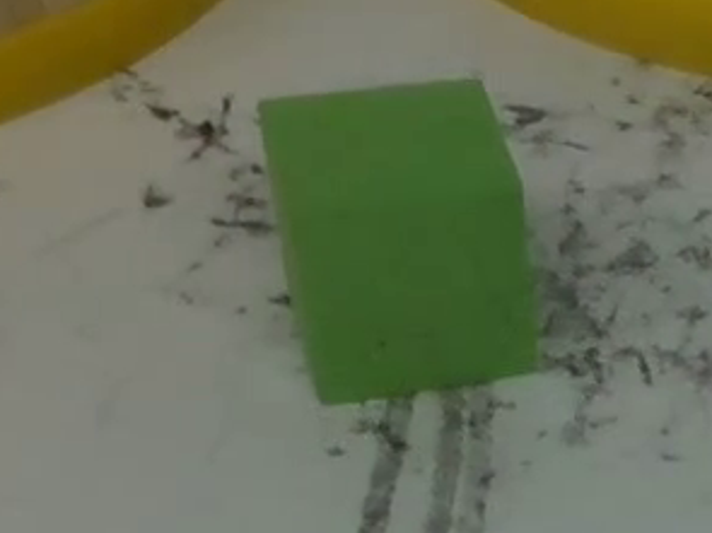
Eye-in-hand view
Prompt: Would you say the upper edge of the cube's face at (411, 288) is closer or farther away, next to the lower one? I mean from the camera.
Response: closer

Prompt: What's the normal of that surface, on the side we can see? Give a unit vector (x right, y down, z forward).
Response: x=0.09, y=0.54, z=-0.84

